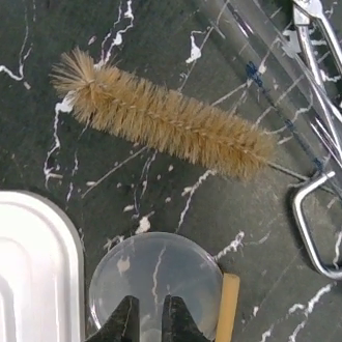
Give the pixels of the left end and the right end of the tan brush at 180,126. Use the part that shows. 49,77 and 306,173
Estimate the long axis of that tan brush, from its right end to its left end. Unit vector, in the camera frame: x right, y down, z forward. [-0.94, -0.34, -0.04]
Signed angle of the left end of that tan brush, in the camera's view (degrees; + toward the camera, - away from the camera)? 2
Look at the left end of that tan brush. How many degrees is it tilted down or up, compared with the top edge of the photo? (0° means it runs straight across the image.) 21 degrees up.
